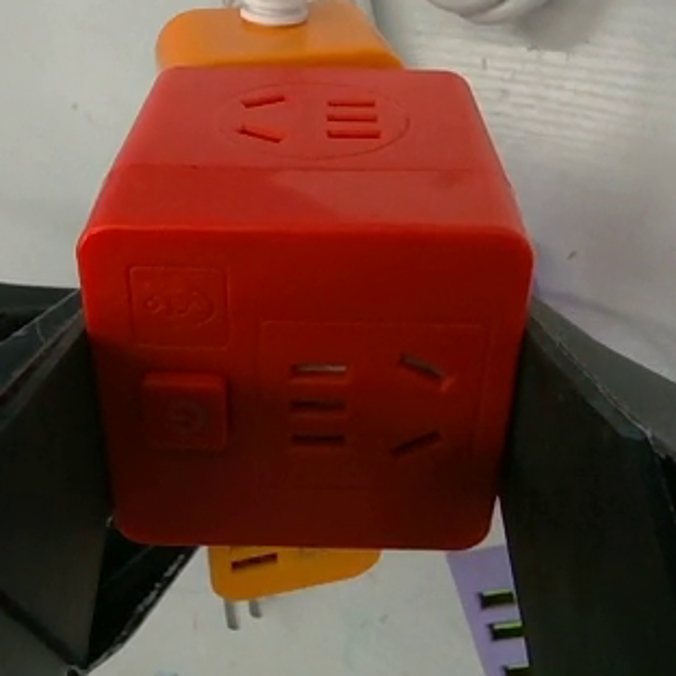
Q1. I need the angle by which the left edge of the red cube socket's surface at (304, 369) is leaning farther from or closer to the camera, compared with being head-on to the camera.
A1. 4 degrees farther

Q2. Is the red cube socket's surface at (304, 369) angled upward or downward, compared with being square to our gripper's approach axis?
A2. up

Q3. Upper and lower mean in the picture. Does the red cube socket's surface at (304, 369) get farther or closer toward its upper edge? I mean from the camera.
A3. closer

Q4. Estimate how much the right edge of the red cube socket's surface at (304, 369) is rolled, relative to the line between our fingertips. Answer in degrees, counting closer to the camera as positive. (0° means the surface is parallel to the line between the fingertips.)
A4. 2

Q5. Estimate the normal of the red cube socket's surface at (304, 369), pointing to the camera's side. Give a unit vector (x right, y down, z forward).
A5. x=-0.02, y=0.56, z=-0.83

